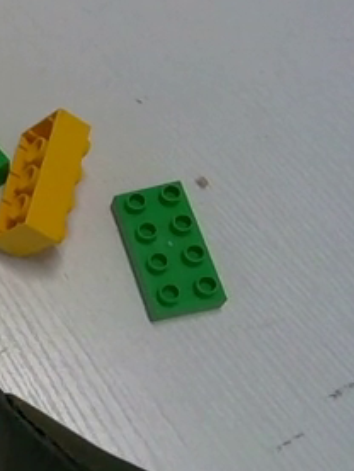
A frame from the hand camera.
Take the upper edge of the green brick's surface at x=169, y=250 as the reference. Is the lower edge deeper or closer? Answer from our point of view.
Closer
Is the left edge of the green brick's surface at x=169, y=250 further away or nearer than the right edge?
Nearer
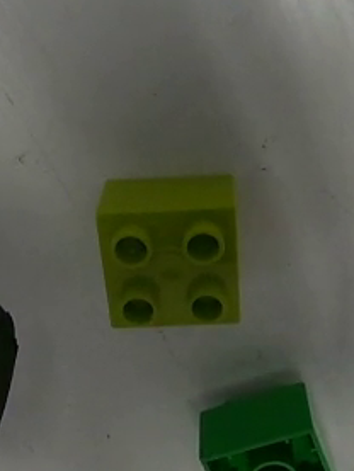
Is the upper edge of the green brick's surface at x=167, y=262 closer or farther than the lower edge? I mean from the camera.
Closer
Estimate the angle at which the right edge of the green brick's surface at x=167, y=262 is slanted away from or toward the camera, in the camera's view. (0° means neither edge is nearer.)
2° toward the camera
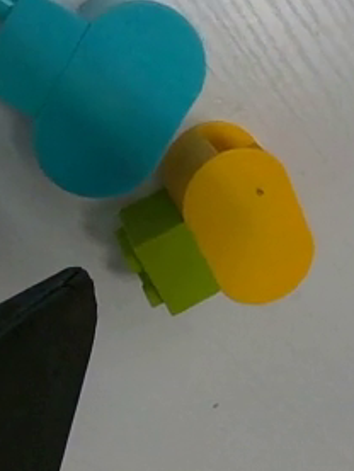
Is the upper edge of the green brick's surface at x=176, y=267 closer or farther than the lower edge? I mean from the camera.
Closer
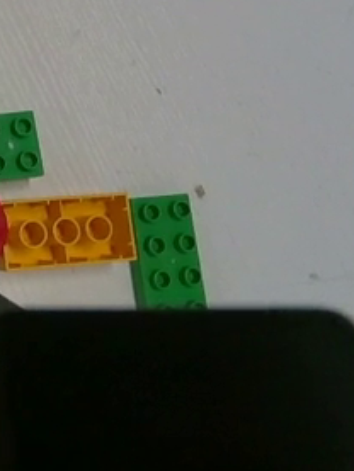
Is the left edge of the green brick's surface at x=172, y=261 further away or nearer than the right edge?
Nearer
